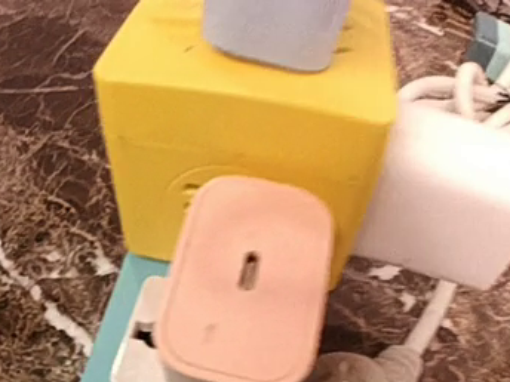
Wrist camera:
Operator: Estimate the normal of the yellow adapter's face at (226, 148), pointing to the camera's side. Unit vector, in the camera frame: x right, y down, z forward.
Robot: (-0.19, 0.68, -0.71)
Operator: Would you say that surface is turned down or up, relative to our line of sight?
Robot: Down
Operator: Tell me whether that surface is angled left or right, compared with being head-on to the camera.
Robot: Left
